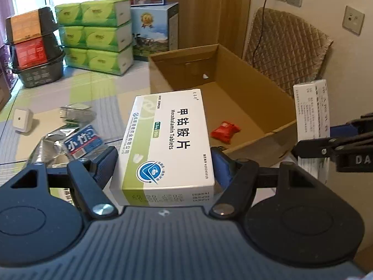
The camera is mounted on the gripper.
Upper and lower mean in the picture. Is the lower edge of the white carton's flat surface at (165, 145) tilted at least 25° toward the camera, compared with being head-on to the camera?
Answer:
Yep.
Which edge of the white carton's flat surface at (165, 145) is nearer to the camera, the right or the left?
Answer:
The right edge.
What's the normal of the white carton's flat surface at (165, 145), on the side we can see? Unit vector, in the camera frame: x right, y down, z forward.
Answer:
[-0.08, -0.72, -0.69]
